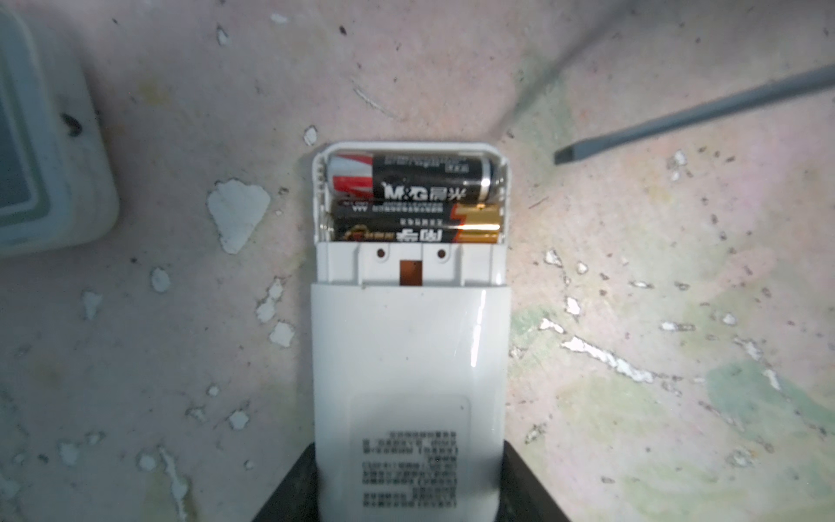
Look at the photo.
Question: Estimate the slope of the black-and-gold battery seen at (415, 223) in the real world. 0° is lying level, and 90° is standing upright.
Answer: 1 deg

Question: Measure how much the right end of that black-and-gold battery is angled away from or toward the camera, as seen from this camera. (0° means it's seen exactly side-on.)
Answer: away by 4 deg

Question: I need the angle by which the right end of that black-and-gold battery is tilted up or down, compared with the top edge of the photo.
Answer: down by 1 deg

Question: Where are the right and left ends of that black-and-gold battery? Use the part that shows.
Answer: (502, 225) and (329, 221)

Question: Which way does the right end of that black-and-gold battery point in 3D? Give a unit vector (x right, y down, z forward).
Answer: [1.00, 0.02, 0.07]

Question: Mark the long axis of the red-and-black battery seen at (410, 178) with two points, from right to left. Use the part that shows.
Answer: (492, 182) and (327, 174)

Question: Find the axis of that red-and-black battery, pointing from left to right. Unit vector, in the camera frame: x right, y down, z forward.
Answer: [1.00, 0.04, 0.06]

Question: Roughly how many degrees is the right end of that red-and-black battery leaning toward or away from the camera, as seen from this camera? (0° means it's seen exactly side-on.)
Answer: away by 2 deg

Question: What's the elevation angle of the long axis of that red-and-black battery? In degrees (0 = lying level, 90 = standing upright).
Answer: 1 deg

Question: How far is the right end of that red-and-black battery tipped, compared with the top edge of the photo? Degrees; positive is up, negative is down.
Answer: -3

